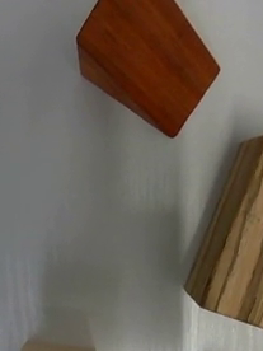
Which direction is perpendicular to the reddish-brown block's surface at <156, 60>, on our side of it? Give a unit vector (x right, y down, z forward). [0.60, 0.37, -0.71]
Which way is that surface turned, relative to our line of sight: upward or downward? down
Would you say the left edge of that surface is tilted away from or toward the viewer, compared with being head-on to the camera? toward
